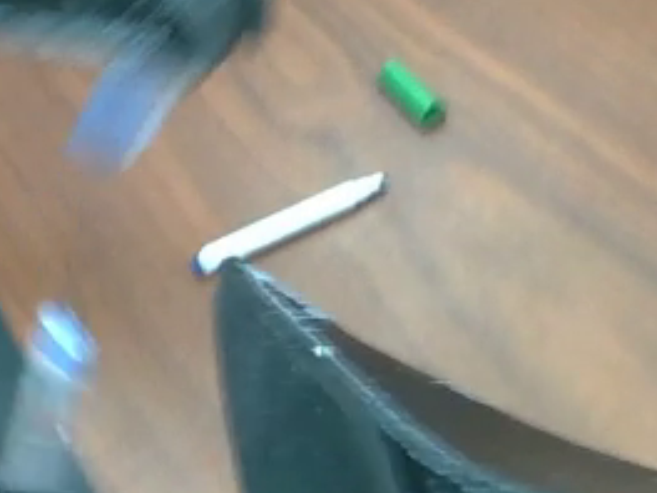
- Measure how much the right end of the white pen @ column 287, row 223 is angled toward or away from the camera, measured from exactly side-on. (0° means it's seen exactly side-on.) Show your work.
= Ends: right column 386, row 179; left column 191, row 265
Axis, left to right (right, down, forward): x=0.91, y=-0.42, z=0.06
Result: Away from the camera by 2 degrees.
